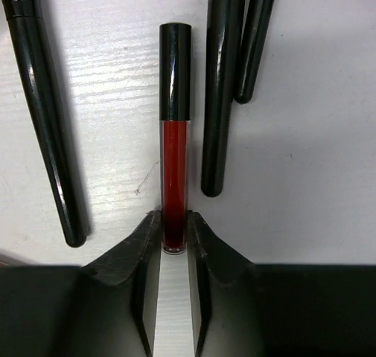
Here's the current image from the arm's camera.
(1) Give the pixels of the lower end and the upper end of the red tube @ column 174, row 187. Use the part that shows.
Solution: column 175, row 254 and column 173, row 121
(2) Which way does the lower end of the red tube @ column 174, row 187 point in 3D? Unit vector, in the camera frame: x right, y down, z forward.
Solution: x=0.00, y=0.95, z=0.30
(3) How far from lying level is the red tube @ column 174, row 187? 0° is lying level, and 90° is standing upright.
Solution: 0 deg
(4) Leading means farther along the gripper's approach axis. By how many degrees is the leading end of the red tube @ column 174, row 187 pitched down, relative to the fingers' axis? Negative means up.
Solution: -58
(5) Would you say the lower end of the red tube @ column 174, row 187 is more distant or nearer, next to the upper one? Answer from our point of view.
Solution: more distant
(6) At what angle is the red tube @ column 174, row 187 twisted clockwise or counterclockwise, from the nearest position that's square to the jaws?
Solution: 0 deg
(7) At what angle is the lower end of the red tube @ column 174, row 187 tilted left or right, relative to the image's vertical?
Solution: right by 1 deg
